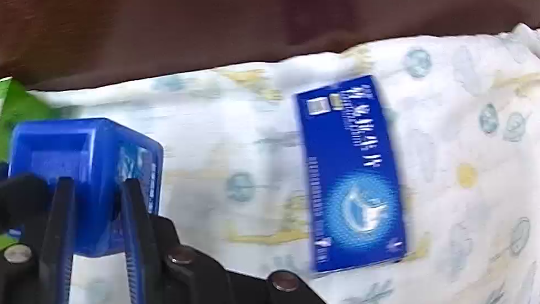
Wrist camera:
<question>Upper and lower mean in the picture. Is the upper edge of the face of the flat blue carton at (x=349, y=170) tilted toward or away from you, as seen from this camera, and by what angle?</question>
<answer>Away by 17 degrees</answer>
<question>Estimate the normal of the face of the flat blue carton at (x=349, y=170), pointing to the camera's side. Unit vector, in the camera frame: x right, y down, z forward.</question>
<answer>x=-0.19, y=-0.34, z=-0.92</answer>
